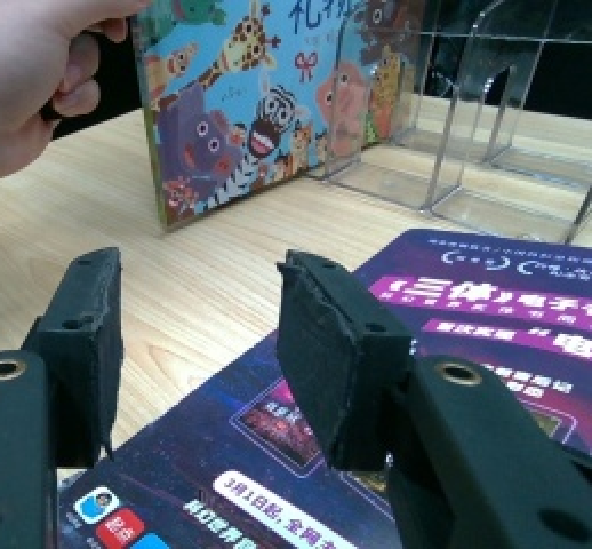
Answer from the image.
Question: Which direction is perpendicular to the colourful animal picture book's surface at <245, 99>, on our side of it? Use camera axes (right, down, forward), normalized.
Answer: [0.73, 0.32, -0.61]

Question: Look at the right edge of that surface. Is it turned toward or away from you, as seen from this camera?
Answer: away

